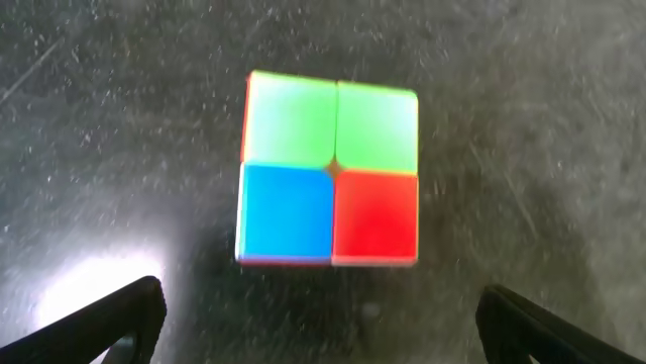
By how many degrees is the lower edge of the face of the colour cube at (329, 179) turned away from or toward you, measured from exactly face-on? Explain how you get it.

Normal (right, down, forward): x=0.21, y=-0.13, z=-0.97
Result: toward me by 8°

